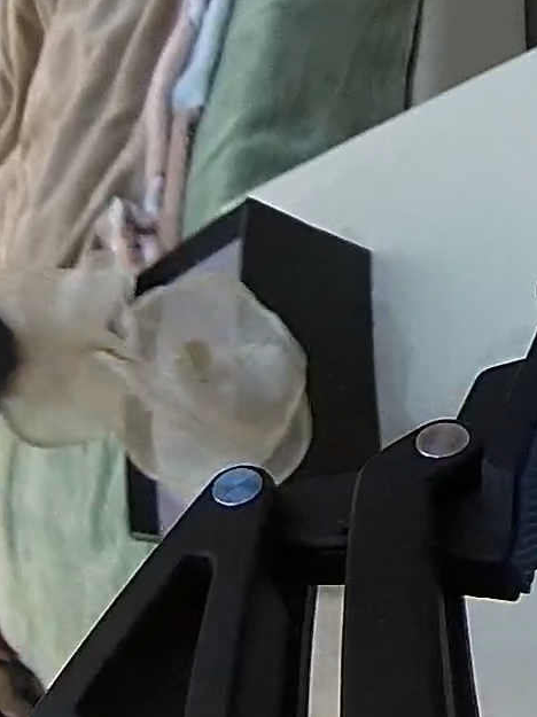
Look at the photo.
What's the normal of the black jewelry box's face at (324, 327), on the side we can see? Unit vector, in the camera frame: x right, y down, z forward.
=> x=0.56, y=-0.20, z=-0.80
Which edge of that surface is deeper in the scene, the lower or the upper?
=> upper
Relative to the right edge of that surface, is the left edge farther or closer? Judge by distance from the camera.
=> closer
